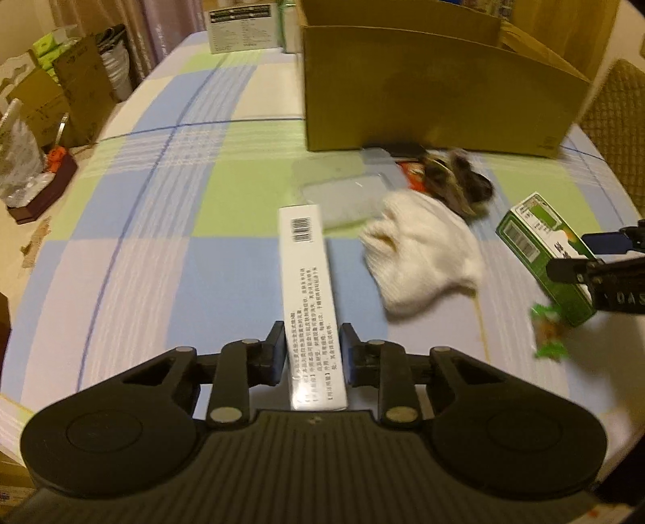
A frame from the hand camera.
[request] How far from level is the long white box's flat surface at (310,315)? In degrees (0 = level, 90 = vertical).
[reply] 5 degrees
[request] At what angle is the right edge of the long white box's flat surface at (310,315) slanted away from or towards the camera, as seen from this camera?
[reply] 5 degrees towards
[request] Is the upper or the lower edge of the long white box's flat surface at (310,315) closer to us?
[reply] lower
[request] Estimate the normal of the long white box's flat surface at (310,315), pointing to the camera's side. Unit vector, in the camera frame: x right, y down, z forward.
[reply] (-0.05, -0.56, -0.83)
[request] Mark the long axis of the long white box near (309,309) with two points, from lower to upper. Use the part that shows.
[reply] (321,412) and (297,205)
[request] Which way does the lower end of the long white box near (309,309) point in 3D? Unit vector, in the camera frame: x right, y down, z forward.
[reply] (0.13, 0.82, -0.56)
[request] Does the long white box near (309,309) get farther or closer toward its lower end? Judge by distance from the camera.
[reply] closer
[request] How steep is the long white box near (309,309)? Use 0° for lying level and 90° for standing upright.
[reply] 4 degrees
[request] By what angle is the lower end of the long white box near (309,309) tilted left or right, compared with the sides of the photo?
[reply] 7 degrees right
